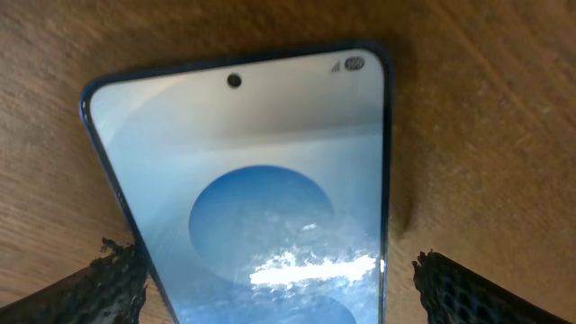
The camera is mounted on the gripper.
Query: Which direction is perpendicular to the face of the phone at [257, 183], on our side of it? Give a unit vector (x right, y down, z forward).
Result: [0.05, 0.39, -0.92]
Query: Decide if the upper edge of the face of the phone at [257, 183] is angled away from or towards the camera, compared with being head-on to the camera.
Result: Towards.
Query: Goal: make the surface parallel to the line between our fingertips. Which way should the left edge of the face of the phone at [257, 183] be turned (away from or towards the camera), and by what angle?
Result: Turn it 3° away from the camera.
